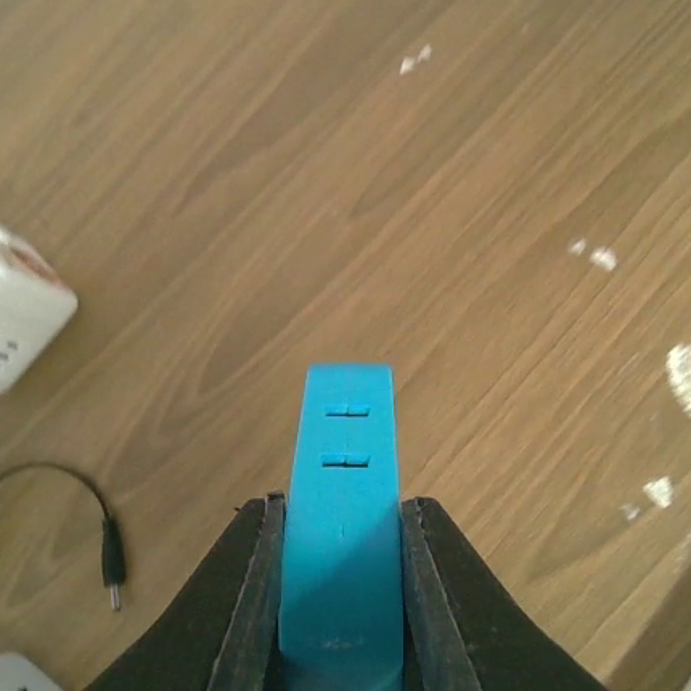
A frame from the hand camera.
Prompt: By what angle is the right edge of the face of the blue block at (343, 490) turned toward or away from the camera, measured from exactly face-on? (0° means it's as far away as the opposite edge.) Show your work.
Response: Normal (right, down, forward): (-0.03, -0.83, -0.56)
Result: 2 degrees toward the camera

